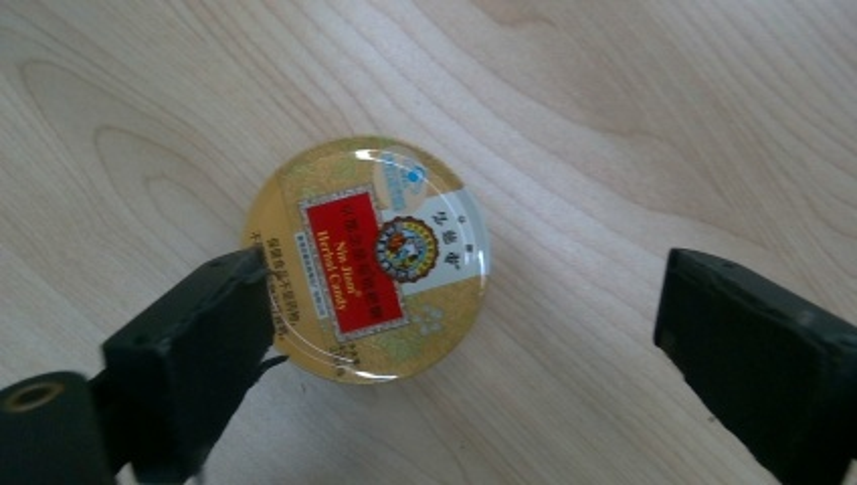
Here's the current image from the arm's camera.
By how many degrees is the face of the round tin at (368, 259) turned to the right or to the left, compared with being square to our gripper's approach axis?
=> 2 degrees right
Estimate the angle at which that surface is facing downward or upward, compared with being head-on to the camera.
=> 4 degrees down
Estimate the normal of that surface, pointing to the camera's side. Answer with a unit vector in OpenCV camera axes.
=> (0.04, 0.02, -1.00)
